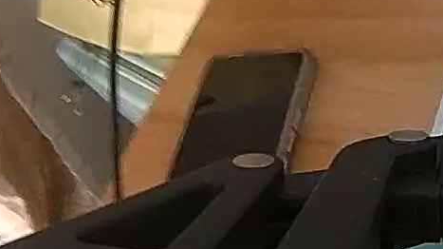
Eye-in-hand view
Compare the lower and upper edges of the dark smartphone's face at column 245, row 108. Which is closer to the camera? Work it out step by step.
Normal (right, down, forward): (-0.55, -0.52, -0.66)
Result: lower
